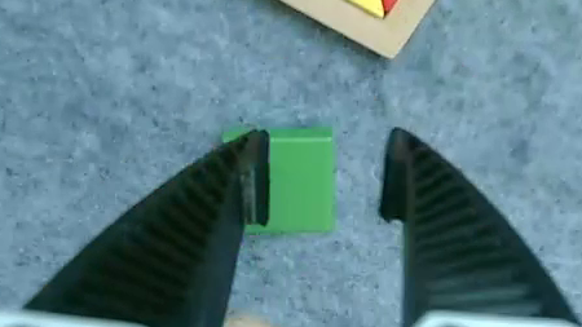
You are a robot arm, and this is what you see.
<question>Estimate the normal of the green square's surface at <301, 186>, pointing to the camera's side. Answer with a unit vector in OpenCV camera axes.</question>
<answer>x=0.00, y=0.44, z=-0.90</answer>
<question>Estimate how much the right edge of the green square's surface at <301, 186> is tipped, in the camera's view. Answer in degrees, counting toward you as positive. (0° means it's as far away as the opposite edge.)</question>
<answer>-1</answer>
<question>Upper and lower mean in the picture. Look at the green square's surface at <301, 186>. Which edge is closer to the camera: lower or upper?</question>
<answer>upper</answer>
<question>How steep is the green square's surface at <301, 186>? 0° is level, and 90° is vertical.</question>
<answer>3°</answer>
